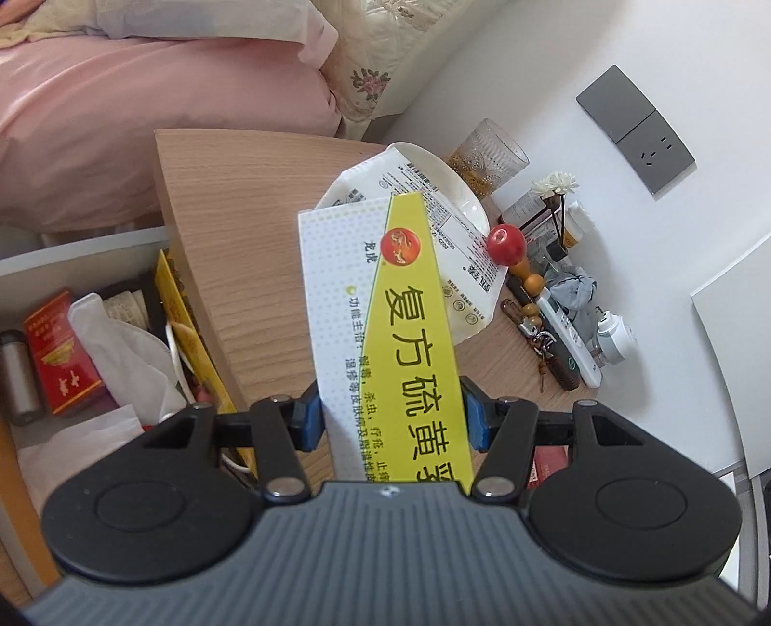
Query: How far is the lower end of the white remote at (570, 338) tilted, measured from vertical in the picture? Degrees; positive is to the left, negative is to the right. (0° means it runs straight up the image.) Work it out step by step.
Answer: Ends: lower (599, 386); upper (539, 291)
Result: -32
